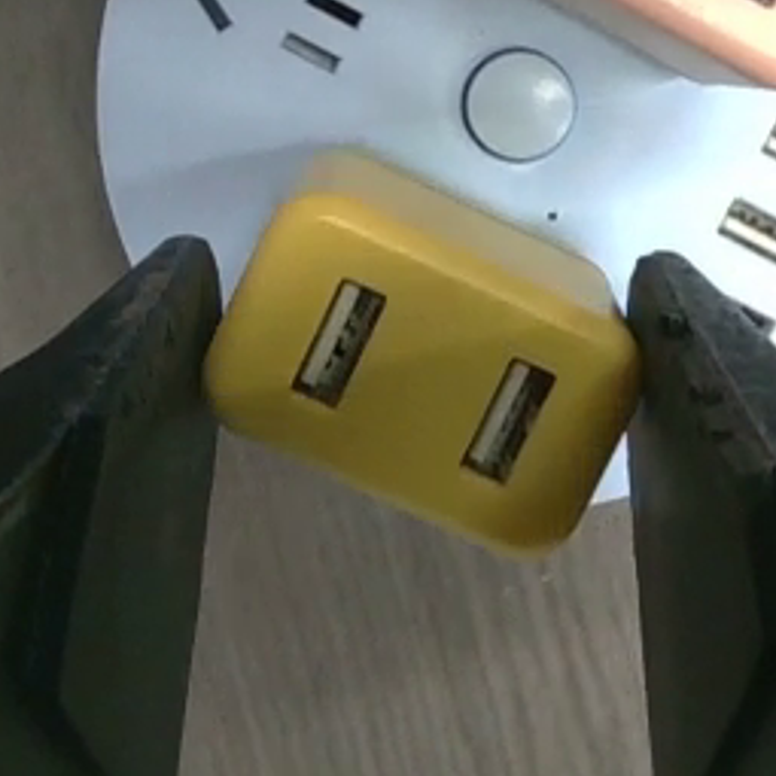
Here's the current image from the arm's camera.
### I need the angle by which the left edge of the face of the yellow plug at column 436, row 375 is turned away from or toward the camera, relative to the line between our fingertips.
Toward by 1 deg

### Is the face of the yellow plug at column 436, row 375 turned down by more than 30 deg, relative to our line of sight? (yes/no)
No

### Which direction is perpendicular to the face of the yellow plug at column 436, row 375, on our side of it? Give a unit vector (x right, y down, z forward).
x=-0.01, y=0.32, z=-0.95

